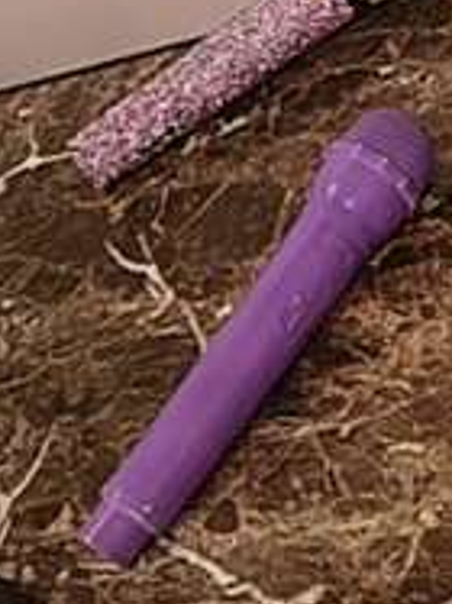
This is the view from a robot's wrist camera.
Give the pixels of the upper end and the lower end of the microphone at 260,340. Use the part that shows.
411,119 and 99,554
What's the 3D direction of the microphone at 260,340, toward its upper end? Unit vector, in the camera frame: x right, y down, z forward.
x=0.58, y=-0.79, z=0.21
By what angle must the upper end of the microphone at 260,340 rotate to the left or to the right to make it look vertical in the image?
Turn it left by 36 degrees.
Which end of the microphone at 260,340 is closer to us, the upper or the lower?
Lower.
